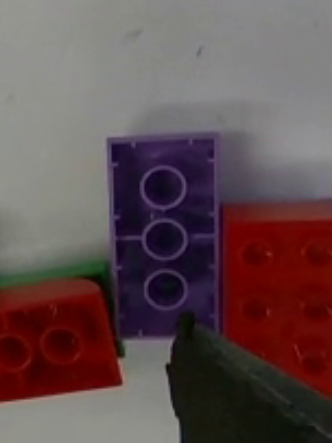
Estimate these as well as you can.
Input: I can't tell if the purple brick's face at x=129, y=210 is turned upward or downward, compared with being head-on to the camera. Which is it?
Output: Downward
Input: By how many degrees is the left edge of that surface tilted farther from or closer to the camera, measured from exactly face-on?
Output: Farther from the camera by 2°
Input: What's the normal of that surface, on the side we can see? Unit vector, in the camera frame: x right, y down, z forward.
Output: x=0.00, y=0.34, z=-0.94
